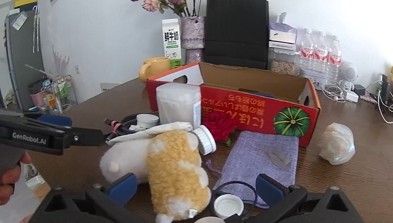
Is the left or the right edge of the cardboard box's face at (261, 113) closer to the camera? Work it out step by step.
Normal (right, down, forward): [-0.47, 0.41, -0.78]
Result: Right.
